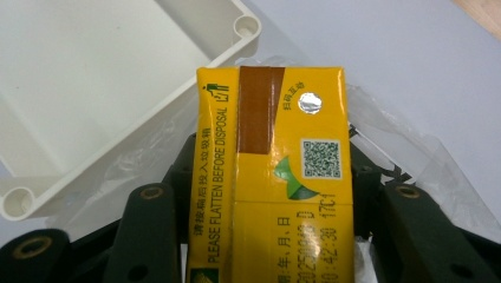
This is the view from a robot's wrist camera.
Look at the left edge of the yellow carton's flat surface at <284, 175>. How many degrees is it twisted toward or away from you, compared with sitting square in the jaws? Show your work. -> Normal (right, down, forward): (-0.02, -0.23, -0.97)
Line between the fingertips: (1.00, 0.01, 0.01)
Result: away from me by 2 degrees
